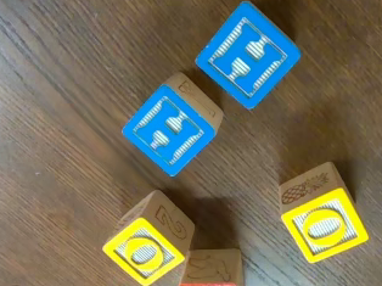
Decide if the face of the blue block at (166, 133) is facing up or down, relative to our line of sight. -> down
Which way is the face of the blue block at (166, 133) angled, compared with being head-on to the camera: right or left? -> left
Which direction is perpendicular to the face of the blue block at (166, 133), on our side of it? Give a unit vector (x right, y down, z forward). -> (-0.17, 0.32, -0.93)
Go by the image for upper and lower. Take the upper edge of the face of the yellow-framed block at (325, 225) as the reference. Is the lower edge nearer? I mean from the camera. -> no
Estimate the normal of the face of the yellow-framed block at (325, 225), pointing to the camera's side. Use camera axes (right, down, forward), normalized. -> (-0.18, 0.33, -0.93)
